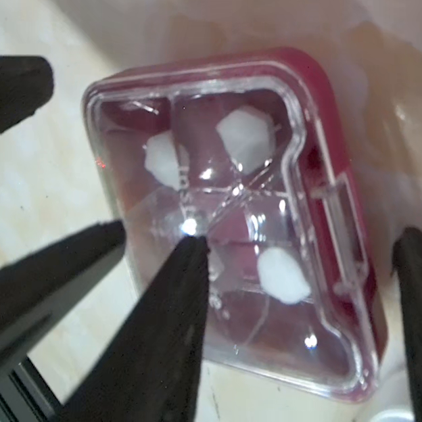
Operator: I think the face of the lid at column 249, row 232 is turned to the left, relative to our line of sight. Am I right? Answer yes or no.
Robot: yes
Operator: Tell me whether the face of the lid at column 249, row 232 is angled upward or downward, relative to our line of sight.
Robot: down
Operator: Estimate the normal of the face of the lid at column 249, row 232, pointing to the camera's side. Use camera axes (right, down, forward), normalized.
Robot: x=-0.63, y=0.44, z=-0.64
